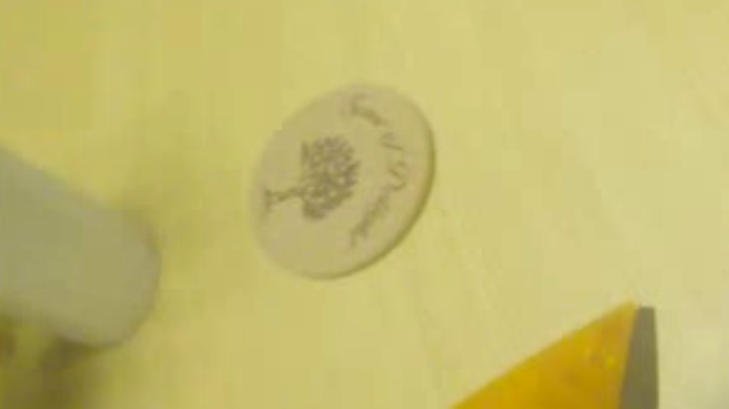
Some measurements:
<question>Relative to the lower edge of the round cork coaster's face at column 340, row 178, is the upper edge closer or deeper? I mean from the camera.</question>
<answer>Deeper.</answer>
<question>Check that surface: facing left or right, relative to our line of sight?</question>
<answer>Left.</answer>
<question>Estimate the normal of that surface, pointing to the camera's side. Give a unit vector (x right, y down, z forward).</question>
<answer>x=-0.56, y=-0.37, z=-0.74</answer>
